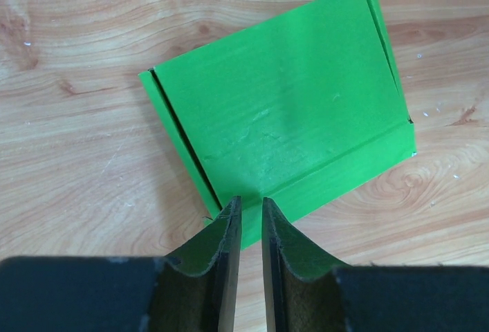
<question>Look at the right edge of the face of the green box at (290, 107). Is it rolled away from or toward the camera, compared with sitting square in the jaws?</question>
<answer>away from the camera</answer>
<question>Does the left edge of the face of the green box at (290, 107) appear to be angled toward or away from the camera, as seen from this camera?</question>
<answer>toward the camera</answer>
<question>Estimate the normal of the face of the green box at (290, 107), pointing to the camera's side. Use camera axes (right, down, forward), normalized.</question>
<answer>[0.20, 0.10, -0.97]</answer>
